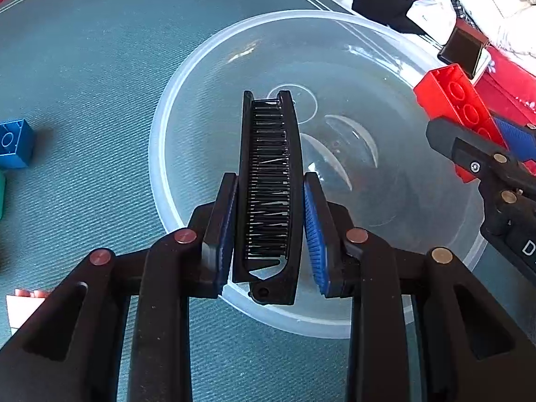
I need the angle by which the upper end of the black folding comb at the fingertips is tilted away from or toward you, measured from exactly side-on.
23° away from me

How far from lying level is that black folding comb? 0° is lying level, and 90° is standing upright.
2°

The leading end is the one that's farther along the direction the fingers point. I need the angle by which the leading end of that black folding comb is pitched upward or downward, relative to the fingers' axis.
37° upward

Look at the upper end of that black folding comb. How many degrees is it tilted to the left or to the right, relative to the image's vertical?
1° to the right

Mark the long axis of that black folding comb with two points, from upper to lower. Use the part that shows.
(x=269, y=90) and (x=267, y=305)

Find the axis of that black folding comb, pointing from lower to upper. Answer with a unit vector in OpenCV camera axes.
[0.01, -0.94, 0.33]

